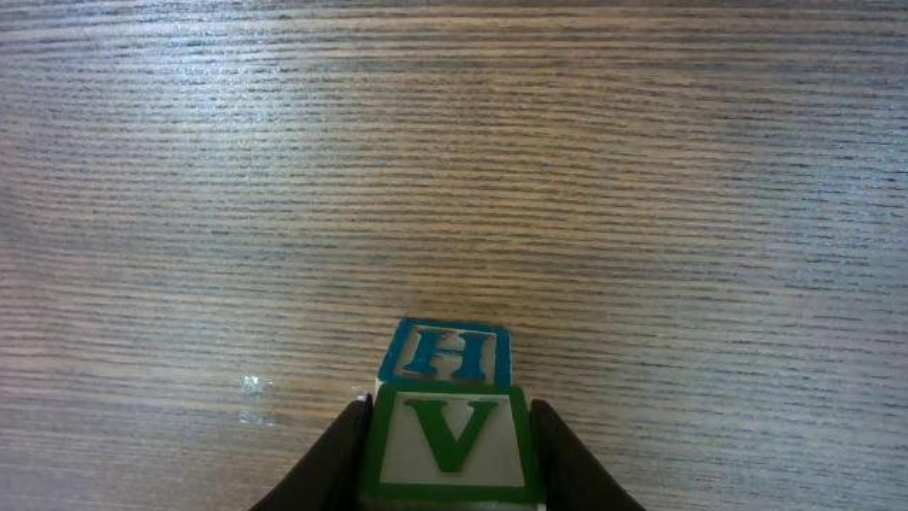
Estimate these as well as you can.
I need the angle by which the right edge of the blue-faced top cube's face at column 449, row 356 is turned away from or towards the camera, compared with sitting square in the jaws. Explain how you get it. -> Normal (right, down, forward): x=0.08, y=-0.94, z=-0.33
Line between the fingertips: x=1.00, y=0.01, z=0.00
Result: 4° away from the camera
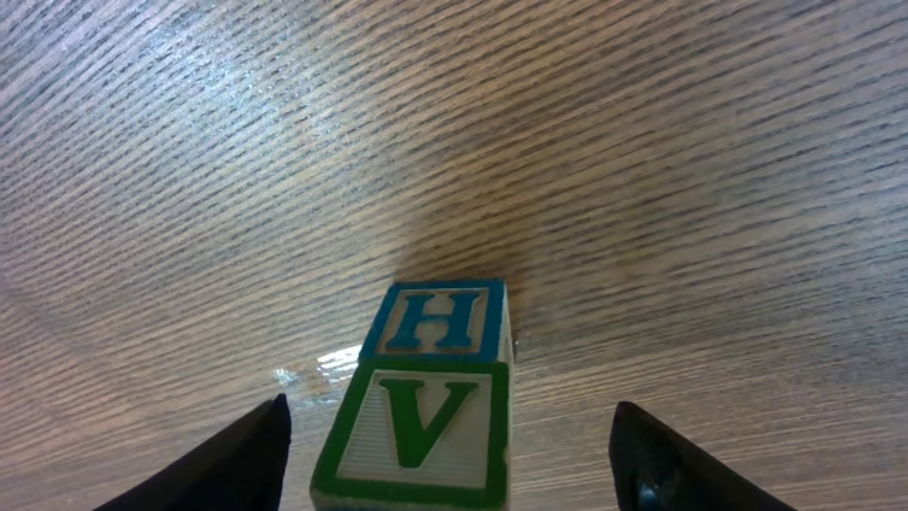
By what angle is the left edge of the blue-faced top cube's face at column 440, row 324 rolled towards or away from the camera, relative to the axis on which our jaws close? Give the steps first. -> Normal (right, down, forward): x=-0.12, y=-0.86, z=-0.49
Line between the fingertips: x=1.00, y=0.01, z=0.00
Result: 7° away from the camera
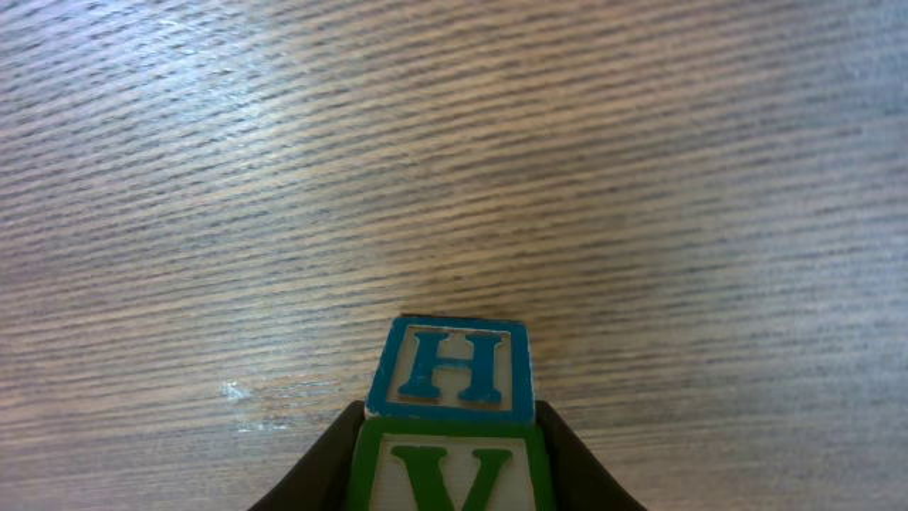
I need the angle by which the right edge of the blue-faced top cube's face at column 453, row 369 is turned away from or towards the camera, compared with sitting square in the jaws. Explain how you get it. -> Normal (right, down, forward): x=0.01, y=-0.90, z=-0.43
Line between the fingertips: x=1.00, y=0.01, z=0.00
Result: 0°
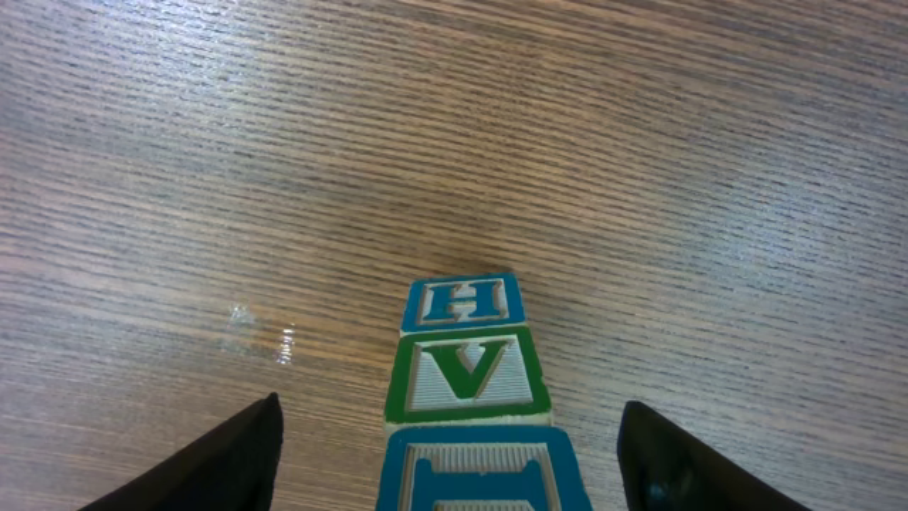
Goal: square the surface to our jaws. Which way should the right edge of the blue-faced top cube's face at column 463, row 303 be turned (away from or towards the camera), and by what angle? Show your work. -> Normal (right, down, forward): x=-0.14, y=-0.91, z=-0.38
Line between the fingertips: x=1.00, y=0.01, z=0.00
Result: turn it 9° away from the camera
